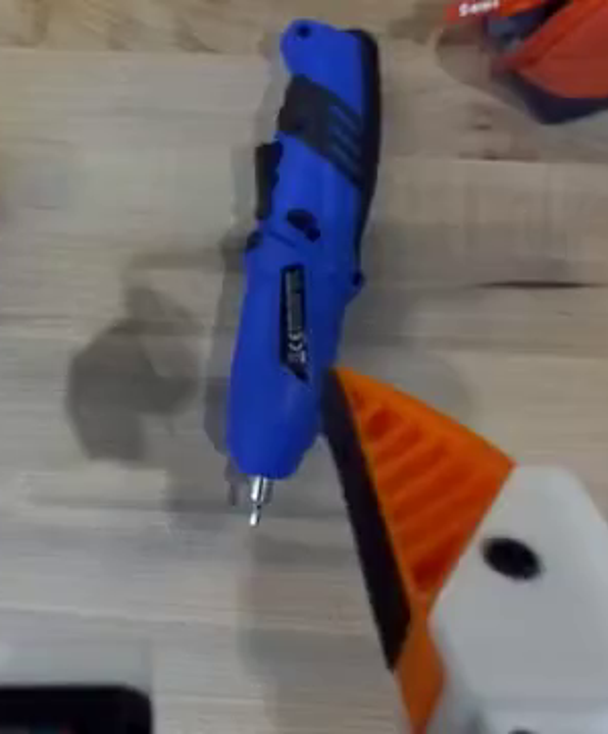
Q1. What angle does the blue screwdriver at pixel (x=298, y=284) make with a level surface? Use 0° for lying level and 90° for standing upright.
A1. 3°

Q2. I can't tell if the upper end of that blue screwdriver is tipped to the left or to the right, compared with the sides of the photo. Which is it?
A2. right

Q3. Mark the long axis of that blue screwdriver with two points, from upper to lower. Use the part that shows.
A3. (x=343, y=23) and (x=256, y=523)

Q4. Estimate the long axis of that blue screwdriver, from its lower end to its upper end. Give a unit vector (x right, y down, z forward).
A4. [0.17, -0.99, -0.02]

